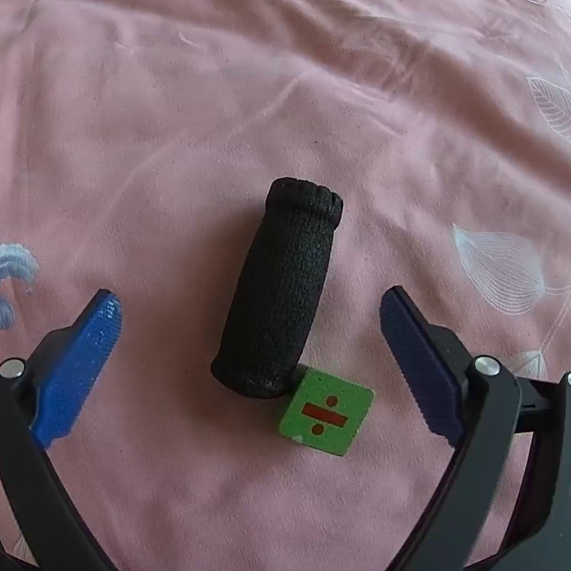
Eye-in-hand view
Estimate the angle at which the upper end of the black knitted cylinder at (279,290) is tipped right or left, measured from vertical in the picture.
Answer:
17° right.
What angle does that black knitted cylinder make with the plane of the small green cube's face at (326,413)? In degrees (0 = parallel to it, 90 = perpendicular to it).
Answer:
7°.
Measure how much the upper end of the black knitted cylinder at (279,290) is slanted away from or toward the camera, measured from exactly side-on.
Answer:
3° away from the camera.
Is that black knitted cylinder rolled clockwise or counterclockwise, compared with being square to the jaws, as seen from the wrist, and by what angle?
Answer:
20° clockwise.
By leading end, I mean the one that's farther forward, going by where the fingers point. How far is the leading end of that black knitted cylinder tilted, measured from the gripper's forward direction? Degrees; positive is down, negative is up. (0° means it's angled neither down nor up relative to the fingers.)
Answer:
-58
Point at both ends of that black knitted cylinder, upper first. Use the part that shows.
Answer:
(310,182) and (245,396)
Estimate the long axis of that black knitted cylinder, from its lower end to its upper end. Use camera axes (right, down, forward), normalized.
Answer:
[0.28, -0.96, 0.07]
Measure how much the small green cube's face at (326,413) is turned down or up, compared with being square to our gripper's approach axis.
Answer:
39° up.
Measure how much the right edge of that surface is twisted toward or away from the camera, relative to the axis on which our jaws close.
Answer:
0°.
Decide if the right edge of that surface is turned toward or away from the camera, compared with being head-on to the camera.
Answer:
Away from the camera.
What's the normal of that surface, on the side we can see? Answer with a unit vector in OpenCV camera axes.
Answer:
[0.11, -0.16, -0.98]
